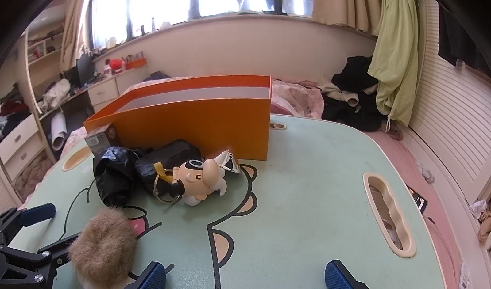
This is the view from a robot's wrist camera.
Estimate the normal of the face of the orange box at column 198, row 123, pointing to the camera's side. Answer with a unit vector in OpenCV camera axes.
(-0.10, 0.53, -0.84)
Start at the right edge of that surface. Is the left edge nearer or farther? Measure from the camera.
farther
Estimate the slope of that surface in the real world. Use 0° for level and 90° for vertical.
87°
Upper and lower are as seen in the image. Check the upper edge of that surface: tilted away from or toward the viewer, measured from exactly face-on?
toward
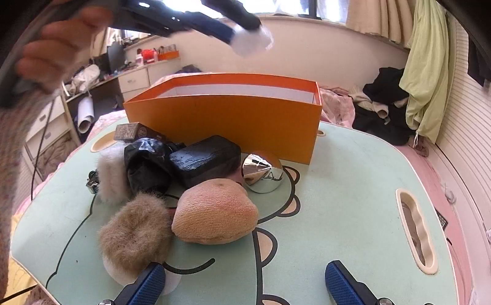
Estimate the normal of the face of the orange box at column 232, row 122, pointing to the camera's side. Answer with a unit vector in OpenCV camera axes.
(-0.25, 0.52, -0.82)
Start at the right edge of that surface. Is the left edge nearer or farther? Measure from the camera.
farther
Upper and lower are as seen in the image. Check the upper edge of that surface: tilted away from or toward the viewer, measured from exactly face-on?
toward
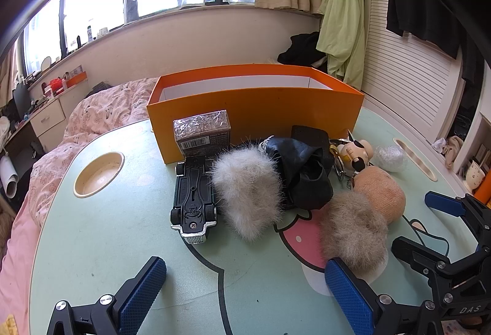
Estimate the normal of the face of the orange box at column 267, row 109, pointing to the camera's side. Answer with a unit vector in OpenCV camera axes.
(0.27, 0.66, -0.70)
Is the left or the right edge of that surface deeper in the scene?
right
